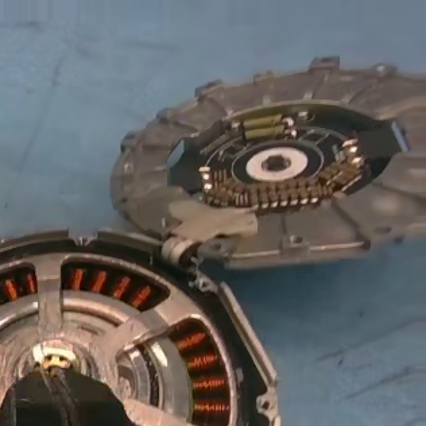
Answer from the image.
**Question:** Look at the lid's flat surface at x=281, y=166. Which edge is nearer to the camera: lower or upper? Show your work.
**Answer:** Normal (right, down, forward): x=0.16, y=-0.66, z=-0.74
Result: lower

